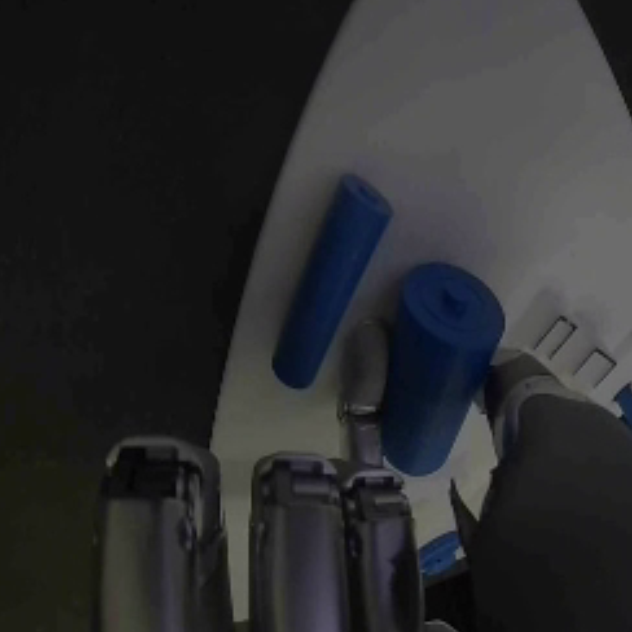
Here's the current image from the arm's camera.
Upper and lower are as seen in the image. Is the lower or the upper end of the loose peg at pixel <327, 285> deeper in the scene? Lower.
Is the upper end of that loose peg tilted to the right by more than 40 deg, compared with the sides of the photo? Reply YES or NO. NO
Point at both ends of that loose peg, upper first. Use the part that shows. <371, 186> and <288, 385>
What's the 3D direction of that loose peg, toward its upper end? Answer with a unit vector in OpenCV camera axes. (0.38, -0.77, -0.51)
